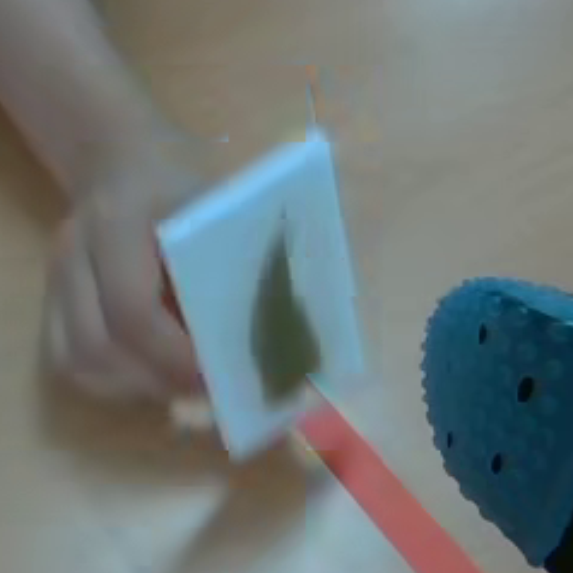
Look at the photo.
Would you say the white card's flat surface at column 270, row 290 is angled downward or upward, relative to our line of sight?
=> down
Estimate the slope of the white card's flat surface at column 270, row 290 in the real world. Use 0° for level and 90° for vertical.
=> 72 degrees
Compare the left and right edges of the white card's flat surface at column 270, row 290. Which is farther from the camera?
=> right
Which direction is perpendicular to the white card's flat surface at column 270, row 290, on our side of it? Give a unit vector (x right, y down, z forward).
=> [0.65, 0.32, -0.69]
